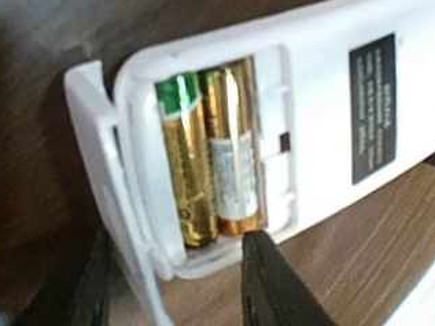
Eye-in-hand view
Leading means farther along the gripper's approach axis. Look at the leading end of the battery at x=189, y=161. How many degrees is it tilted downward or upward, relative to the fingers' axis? up by 75 degrees
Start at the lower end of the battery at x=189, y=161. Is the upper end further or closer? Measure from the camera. closer
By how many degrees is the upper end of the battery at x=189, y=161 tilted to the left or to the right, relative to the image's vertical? left by 10 degrees
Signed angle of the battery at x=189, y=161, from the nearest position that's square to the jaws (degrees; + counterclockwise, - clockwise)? 10
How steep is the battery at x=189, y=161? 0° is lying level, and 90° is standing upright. 2 degrees
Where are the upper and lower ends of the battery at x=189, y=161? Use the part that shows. x=174, y=75 and x=204, y=246
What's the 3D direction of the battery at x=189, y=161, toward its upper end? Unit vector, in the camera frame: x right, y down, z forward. x=-0.13, y=-0.87, z=-0.48
